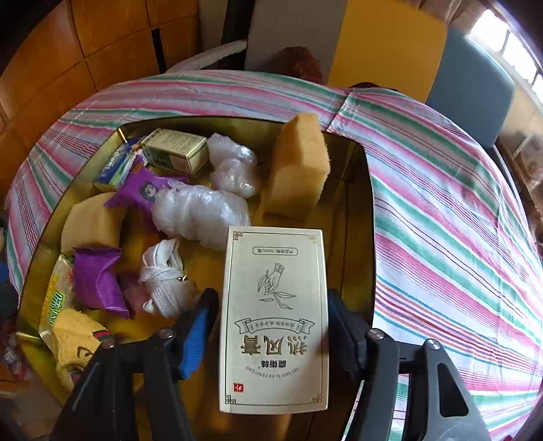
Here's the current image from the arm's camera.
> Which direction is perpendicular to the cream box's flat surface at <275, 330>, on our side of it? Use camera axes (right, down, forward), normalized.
x=0.05, y=-0.50, z=-0.86
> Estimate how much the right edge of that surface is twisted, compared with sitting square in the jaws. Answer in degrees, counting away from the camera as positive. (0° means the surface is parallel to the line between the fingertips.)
2
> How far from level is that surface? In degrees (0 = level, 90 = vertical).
0°.
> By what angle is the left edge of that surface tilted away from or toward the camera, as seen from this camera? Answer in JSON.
{"direction": "toward", "degrees": 4}
